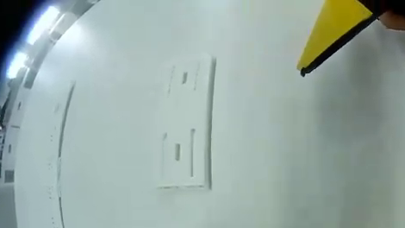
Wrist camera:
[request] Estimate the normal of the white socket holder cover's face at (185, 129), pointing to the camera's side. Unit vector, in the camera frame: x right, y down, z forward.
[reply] x=-0.33, y=-0.35, z=-0.88
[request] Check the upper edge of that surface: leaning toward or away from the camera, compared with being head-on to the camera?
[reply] away
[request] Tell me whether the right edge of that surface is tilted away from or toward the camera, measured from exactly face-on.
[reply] toward
